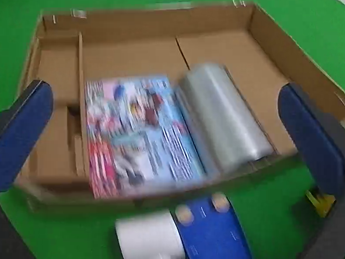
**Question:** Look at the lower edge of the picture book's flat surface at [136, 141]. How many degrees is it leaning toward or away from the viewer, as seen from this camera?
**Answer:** 33° toward the viewer.

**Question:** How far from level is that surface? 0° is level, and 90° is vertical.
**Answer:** 2°.

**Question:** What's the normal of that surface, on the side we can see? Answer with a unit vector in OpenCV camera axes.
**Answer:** [0.09, -0.59, -0.80]

